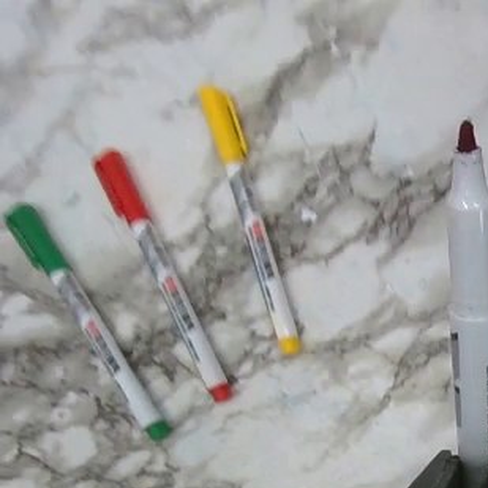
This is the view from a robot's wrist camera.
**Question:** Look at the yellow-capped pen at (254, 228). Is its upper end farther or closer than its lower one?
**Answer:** Farther

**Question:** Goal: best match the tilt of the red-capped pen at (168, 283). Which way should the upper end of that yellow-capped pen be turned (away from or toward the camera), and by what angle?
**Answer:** Turn it 3 degrees away from the camera

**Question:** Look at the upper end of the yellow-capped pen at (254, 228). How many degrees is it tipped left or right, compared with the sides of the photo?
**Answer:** 17 degrees left

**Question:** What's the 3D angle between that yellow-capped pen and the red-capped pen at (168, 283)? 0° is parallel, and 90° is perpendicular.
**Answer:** 9 degrees

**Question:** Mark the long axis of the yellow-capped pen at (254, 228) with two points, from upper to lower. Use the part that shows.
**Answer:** (210, 85) and (292, 354)

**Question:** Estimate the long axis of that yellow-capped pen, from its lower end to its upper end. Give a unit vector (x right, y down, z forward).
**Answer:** x=-0.23, y=-0.91, z=0.34

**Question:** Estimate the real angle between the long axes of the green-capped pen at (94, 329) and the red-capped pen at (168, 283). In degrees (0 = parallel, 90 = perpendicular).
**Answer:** 8 degrees

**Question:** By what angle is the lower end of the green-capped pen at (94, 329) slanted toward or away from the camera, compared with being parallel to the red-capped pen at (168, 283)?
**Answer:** 5 degrees toward

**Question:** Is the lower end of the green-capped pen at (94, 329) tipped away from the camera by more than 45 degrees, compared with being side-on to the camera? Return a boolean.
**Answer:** False

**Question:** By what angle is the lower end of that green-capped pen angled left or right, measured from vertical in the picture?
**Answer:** 33 degrees right

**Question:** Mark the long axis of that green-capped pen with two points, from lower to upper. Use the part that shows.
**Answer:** (164, 437) and (13, 206)

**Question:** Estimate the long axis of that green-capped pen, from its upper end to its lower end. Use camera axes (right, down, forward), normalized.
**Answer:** x=0.47, y=0.77, z=-0.43

